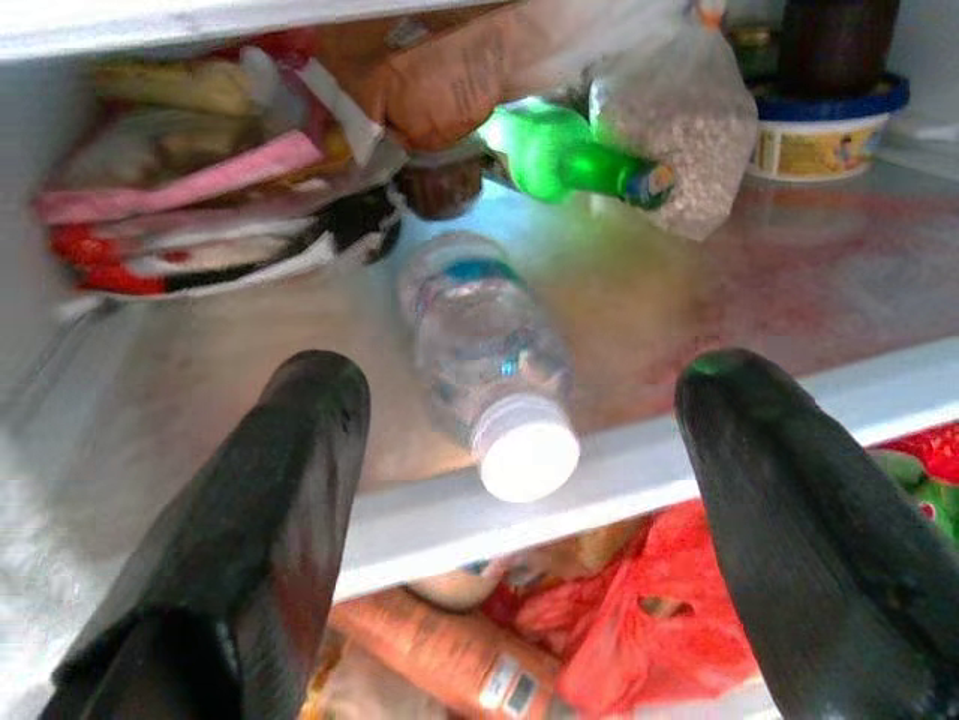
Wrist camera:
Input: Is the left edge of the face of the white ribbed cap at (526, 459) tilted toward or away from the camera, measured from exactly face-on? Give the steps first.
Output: Normal (right, down, forward): (0.19, 0.39, -0.90)
Result: toward the camera
